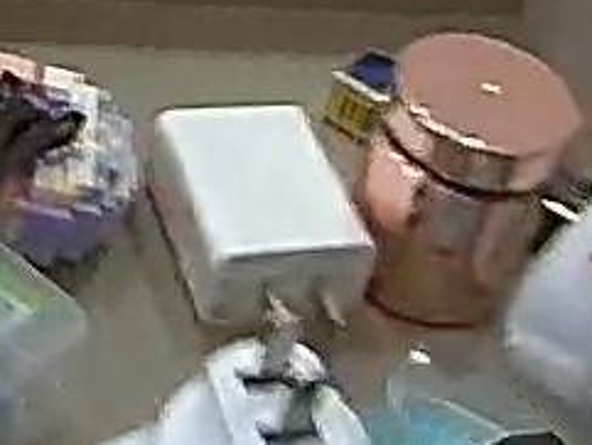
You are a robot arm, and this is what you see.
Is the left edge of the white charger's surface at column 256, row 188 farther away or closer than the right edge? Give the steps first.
Normal (right, down, forward): (0.24, -0.70, -0.67)
Result: Closer
